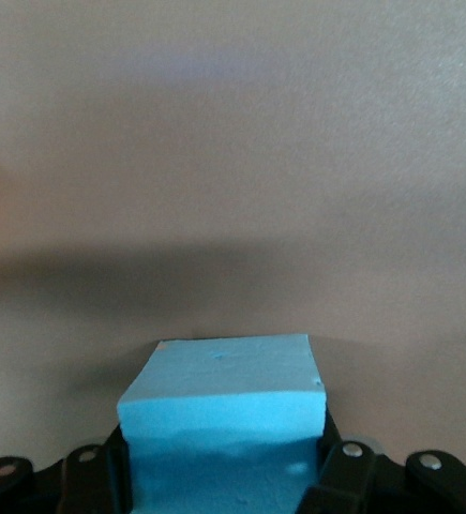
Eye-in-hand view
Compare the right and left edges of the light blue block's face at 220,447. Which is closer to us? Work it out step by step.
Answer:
Normal (right, down, forward): x=-0.10, y=0.14, z=-0.98
Result: Right
